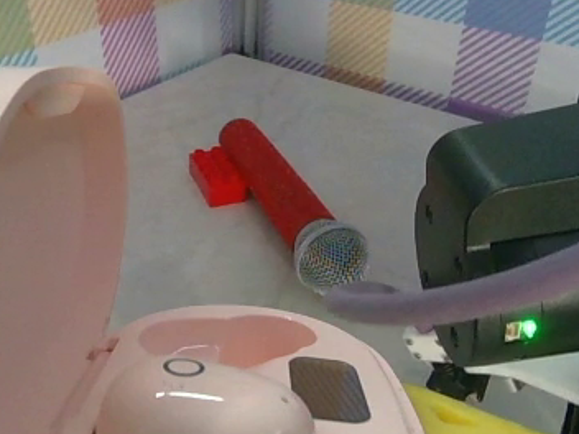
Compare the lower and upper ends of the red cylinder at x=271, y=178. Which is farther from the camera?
Upper.
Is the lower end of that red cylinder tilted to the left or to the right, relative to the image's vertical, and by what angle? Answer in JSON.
{"direction": "right", "degrees": 37}
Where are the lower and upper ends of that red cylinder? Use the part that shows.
x=313, y=234 and x=230, y=123
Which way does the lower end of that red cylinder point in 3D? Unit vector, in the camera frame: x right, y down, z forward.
(0.38, 0.53, -0.76)
